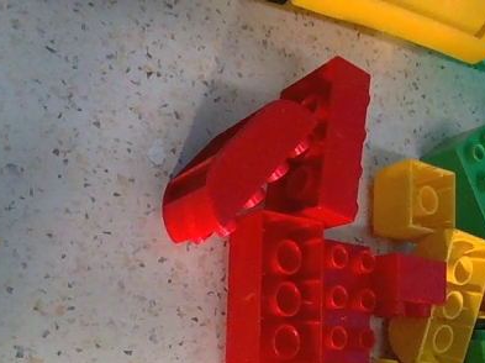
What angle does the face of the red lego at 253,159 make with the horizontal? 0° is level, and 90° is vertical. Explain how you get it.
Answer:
Normal (right, down, forward): [0.59, -0.26, -0.76]
Up: [0.60, -0.26, -0.76]
Result: 1 degree
